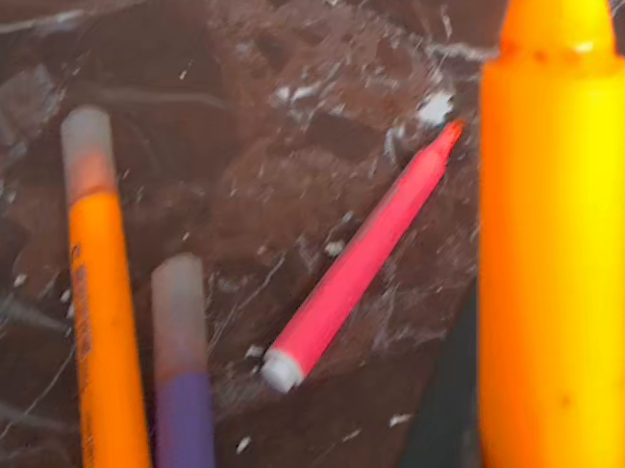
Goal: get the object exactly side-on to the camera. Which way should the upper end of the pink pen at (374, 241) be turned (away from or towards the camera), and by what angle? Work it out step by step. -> Ends: upper (458, 122); lower (271, 385)
Axis, lower to upper (right, down, forward): x=0.60, y=-0.70, z=0.40
Result: turn it towards the camera by 27 degrees
